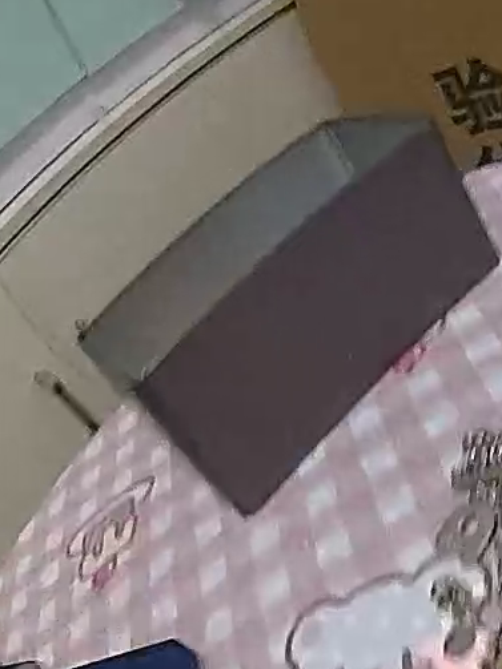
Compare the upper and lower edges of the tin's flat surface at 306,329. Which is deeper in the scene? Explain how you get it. Normal (right, down, forward): (0.40, 0.17, -0.90)
Result: The lower edge.
